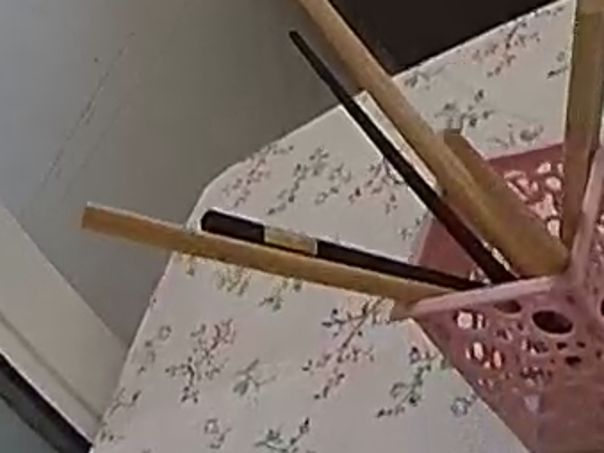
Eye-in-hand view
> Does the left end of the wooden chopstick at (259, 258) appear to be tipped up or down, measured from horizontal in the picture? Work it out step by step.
Ends: left (81, 215); right (441, 297)
Result: Up.
